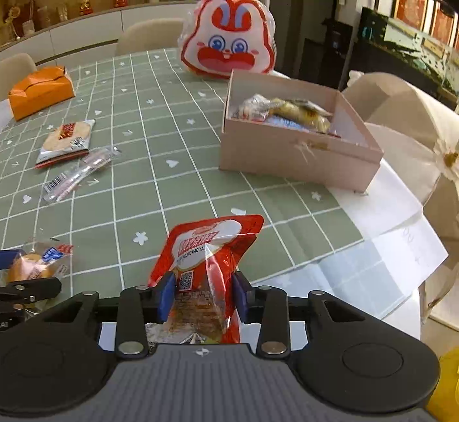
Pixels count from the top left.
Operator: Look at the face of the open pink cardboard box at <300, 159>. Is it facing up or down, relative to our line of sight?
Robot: down
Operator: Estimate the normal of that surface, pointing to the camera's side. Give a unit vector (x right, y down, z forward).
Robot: (-0.07, 0.72, -0.69)
